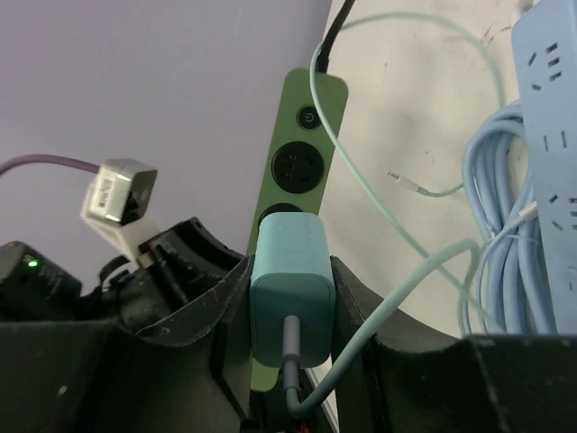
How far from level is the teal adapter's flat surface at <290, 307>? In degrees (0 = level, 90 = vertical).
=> 65°
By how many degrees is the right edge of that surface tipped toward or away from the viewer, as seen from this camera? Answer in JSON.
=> {"direction": "toward", "degrees": 4}
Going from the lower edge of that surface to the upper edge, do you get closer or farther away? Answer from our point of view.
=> Closer
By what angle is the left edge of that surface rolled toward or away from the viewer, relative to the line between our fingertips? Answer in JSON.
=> {"direction": "away", "degrees": 2}
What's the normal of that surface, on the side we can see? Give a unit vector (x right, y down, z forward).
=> (-0.06, 0.28, -0.96)
